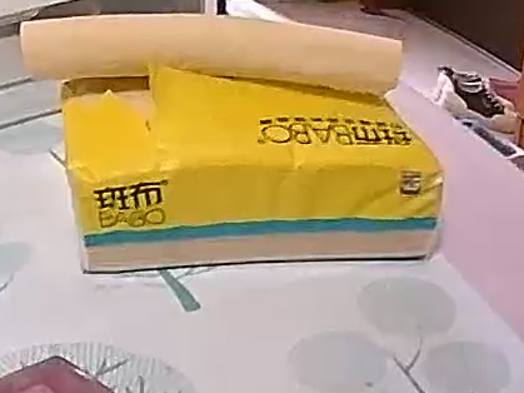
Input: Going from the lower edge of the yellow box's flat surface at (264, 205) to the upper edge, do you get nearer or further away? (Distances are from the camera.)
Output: nearer
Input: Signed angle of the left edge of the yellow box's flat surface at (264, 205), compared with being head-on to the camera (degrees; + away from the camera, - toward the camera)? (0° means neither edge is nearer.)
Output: -14
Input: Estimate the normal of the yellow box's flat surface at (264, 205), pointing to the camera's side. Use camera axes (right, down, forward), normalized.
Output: [0.20, 0.50, -0.84]
